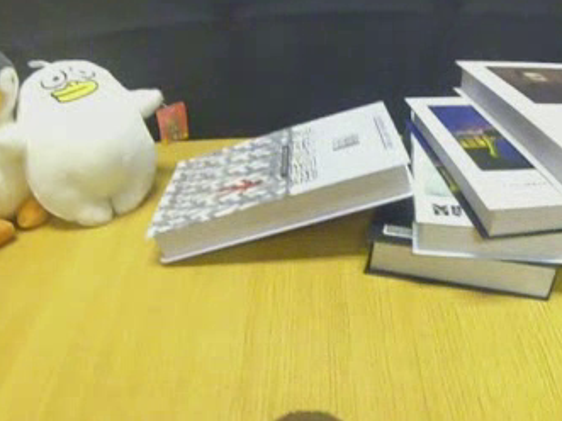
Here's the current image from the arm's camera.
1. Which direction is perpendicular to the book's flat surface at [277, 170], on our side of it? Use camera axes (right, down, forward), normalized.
[-0.35, -0.80, -0.48]
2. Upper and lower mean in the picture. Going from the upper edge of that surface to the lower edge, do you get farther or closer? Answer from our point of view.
Closer.
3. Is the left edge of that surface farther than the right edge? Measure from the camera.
Yes.
